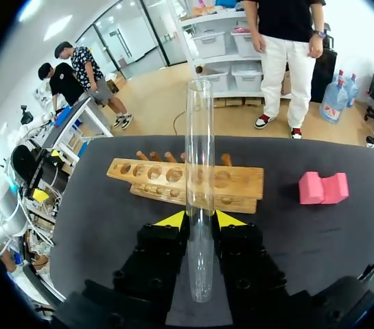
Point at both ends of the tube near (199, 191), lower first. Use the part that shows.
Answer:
(202, 302) and (199, 77)
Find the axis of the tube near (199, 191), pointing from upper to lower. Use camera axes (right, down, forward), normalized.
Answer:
[-0.01, 0.99, -0.16]
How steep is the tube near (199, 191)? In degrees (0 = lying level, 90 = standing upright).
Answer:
21°
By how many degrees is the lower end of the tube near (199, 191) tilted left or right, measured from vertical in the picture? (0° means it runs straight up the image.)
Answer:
Right by 1°
